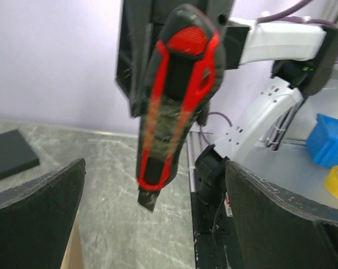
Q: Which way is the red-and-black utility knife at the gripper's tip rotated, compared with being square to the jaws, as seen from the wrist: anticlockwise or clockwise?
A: Clockwise
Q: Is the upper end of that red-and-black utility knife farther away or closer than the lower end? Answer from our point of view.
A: Closer
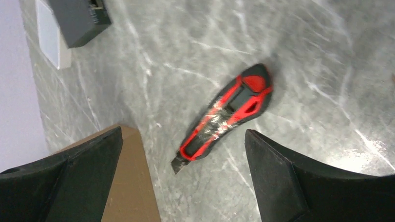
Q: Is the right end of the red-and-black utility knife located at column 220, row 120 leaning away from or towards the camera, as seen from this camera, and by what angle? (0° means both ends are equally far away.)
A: Towards by 44 deg
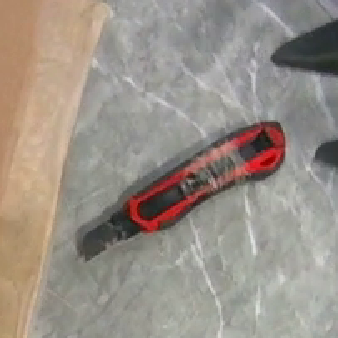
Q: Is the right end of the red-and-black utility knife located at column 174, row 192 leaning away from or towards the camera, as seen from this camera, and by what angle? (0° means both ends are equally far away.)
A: Away by 34 deg
